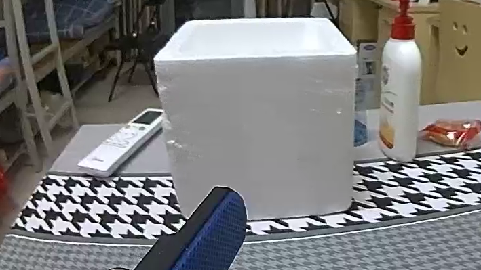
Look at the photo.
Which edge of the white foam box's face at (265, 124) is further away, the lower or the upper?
the lower edge
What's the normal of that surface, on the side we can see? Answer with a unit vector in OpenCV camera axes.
[-0.03, 0.43, -0.90]
